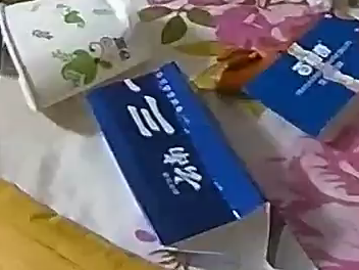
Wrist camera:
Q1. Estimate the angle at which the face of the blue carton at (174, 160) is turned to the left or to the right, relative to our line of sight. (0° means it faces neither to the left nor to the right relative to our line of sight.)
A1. 1 degree to the right

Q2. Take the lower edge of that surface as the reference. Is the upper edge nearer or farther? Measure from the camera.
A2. Farther

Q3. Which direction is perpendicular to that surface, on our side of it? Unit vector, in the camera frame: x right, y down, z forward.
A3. x=0.01, y=-0.59, z=-0.81

